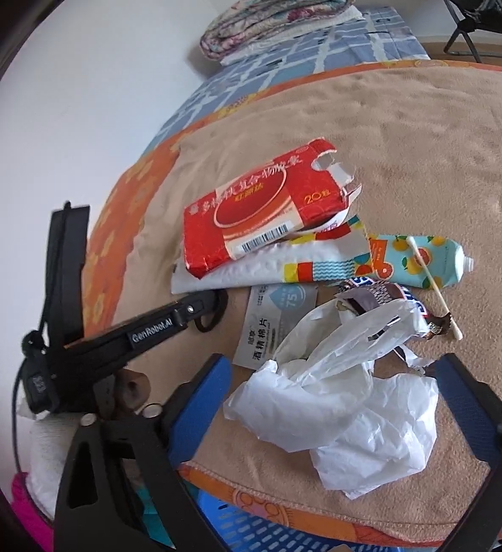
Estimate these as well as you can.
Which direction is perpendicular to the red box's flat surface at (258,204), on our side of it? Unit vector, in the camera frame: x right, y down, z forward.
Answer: [-0.44, -0.41, -0.80]
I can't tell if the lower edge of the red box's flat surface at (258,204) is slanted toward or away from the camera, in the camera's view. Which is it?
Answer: toward
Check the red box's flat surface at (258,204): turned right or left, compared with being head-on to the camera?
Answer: left
